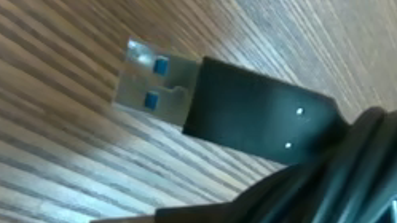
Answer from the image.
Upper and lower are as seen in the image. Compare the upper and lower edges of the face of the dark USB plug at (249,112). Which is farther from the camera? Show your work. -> Normal (right, down, forward): [-0.02, 0.20, -0.98]
Result: Lower.
